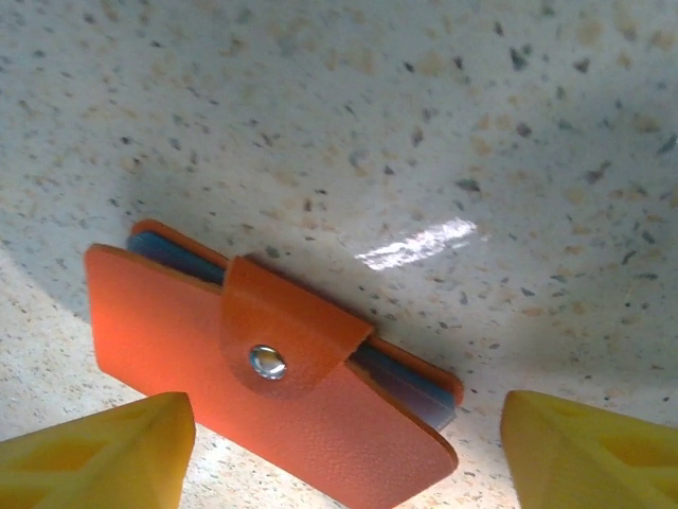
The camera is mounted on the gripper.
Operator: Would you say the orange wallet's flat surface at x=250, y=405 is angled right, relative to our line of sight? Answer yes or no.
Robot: No.
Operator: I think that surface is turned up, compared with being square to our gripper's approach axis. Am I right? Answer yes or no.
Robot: No.
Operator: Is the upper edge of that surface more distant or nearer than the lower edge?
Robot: Nearer.
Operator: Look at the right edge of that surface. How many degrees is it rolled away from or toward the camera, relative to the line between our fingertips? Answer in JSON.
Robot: {"direction": "toward", "degrees": 20}
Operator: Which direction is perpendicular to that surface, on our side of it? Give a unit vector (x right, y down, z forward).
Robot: (-0.34, 0.55, -0.77)
